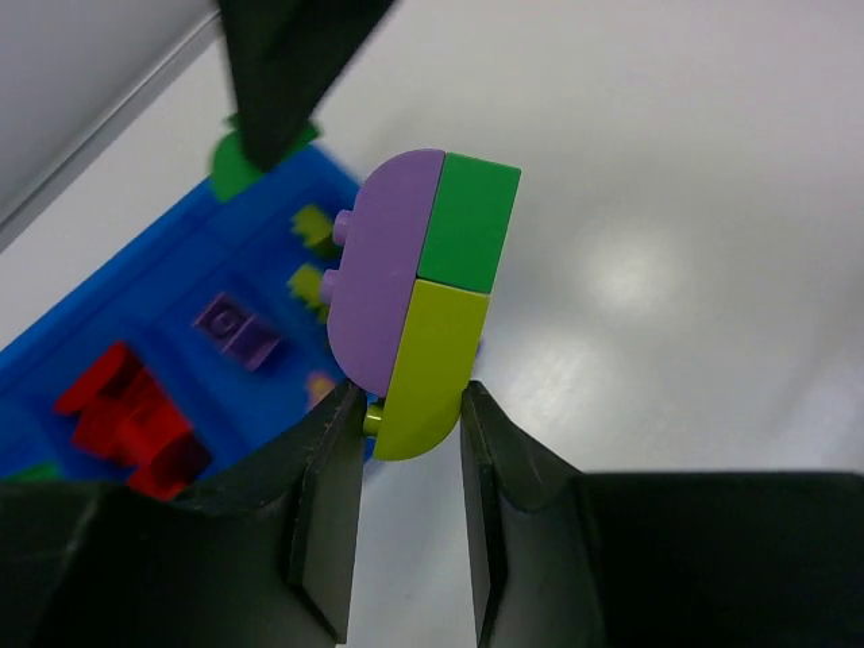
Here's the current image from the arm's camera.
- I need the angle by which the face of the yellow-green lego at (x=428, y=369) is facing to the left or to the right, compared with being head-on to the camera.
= 1 deg right
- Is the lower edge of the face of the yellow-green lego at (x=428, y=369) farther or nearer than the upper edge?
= farther
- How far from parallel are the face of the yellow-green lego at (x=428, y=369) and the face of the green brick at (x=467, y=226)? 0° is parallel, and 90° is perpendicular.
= 2 deg
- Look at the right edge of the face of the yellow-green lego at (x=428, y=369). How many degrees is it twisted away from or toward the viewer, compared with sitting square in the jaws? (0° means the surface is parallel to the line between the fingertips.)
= 2 deg away
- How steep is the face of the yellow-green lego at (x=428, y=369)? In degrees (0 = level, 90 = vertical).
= 26 deg
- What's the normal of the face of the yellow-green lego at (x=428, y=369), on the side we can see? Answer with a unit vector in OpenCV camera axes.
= x=0.03, y=0.11, z=-0.99
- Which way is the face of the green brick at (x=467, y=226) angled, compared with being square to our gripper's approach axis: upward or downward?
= up
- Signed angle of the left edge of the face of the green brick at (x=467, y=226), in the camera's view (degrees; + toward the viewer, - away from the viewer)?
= 4
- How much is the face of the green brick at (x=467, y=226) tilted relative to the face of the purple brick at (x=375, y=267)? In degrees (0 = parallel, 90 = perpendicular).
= 4 deg
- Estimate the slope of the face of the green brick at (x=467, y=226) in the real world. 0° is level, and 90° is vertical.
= 24 deg
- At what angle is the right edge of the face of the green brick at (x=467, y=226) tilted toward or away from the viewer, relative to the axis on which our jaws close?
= 1 deg away
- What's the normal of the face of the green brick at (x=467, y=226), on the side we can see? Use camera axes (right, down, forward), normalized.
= x=0.01, y=0.08, z=-1.00
